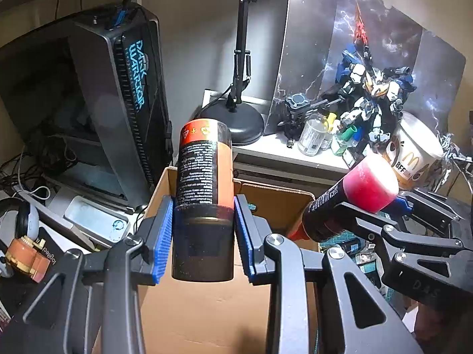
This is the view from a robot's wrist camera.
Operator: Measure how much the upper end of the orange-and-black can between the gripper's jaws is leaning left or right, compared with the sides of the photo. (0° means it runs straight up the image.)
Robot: right by 2°
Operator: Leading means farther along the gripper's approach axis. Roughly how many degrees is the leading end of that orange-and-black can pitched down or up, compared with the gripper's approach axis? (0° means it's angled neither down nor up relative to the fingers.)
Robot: up by 49°
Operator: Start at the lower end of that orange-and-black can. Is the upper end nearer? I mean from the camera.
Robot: no
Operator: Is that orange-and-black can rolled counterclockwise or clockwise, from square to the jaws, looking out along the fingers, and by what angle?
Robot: clockwise by 3°
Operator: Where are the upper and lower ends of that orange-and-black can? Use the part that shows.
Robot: (207, 118) and (200, 281)
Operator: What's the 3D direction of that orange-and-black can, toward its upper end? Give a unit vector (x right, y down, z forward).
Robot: (-0.02, -0.95, 0.31)
